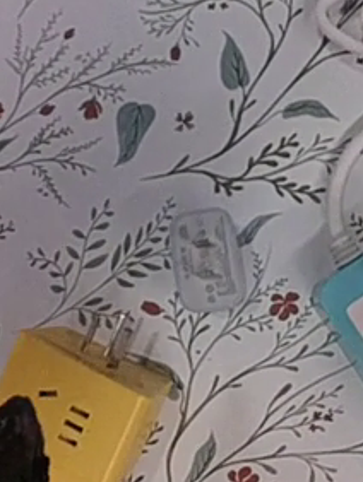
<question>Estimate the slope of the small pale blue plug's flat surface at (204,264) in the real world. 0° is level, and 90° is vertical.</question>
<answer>1°.</answer>
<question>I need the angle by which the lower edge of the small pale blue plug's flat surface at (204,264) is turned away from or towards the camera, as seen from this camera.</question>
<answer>Towards by 4°.</answer>
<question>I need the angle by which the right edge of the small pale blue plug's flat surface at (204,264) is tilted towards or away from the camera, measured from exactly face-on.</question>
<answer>Towards by 4°.</answer>
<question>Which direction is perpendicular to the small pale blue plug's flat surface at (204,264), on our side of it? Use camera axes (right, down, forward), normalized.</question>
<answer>x=-0.11, y=-0.11, z=-0.99</answer>
